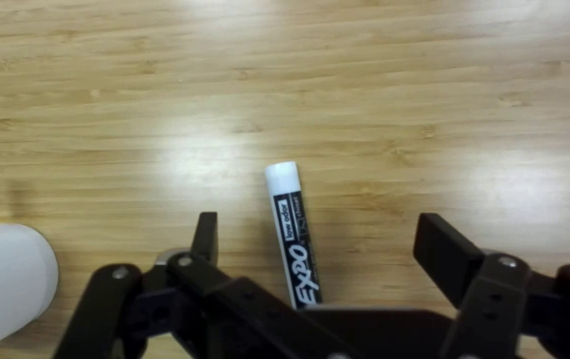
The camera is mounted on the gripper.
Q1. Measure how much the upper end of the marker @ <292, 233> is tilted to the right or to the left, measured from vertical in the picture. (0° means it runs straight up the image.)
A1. left by 11°

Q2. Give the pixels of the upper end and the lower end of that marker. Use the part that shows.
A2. <279, 163> and <306, 307>

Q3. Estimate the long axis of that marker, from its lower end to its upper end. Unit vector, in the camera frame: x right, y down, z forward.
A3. [-0.18, -0.98, 0.05]

